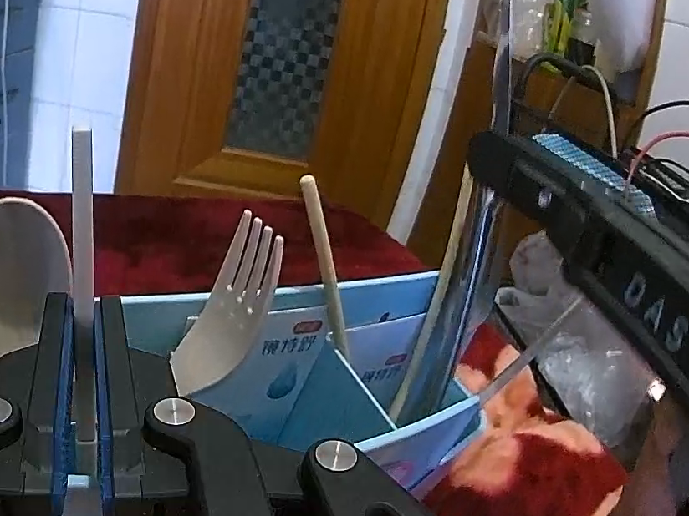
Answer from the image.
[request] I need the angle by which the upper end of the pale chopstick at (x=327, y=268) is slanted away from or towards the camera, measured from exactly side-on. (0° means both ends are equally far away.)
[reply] towards by 32 deg
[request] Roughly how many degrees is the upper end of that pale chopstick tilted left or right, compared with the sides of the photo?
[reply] left by 11 deg
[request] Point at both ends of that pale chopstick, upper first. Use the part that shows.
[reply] (x=306, y=175) and (x=343, y=361)
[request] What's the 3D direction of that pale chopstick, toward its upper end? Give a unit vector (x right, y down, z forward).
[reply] (-0.18, -0.84, -0.51)
